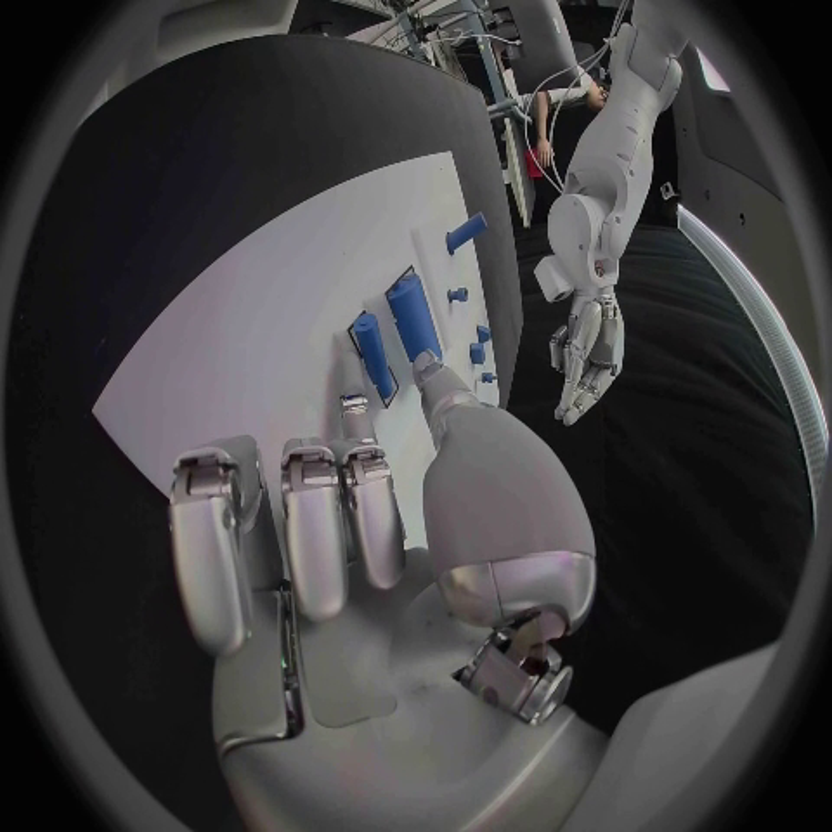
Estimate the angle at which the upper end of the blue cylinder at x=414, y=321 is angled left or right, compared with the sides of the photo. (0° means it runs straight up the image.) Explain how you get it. Ends: upper x=400, y=278; lower x=427, y=363
Result: 18° left
